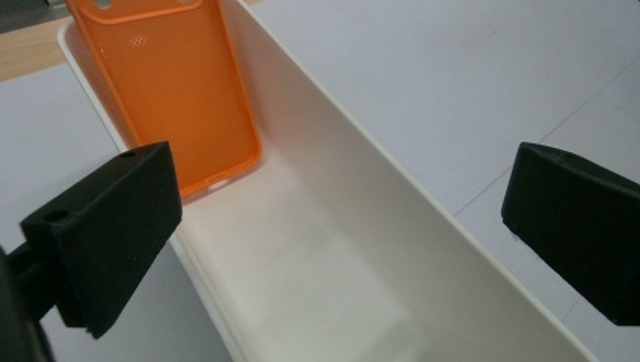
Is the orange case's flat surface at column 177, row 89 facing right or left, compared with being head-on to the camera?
Right.
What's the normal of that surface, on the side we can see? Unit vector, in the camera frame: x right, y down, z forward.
(0.52, 0.33, -0.79)
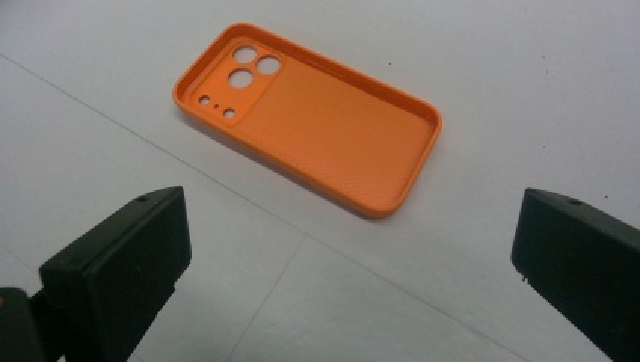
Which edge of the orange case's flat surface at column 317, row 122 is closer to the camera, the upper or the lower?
Lower.
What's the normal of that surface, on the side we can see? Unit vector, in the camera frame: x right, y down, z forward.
(-0.05, -0.38, -0.93)
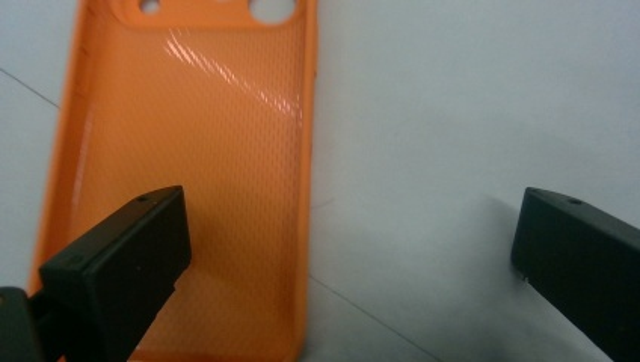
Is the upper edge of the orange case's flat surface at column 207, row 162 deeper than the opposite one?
Yes.
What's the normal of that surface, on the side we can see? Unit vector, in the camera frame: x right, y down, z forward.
(-0.03, -0.20, -0.98)
